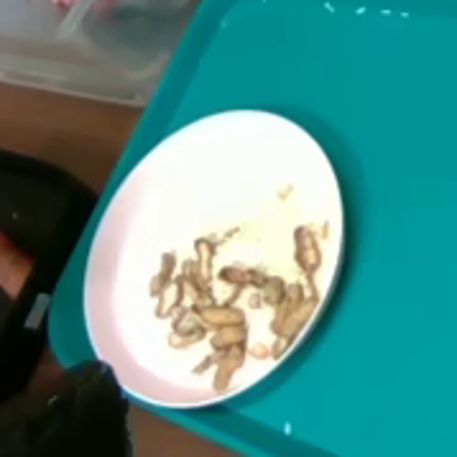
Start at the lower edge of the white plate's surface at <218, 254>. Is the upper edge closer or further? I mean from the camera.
further
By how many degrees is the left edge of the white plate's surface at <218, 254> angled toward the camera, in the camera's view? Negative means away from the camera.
-39
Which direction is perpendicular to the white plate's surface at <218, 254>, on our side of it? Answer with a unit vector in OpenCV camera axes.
[-0.60, -0.30, -0.74]
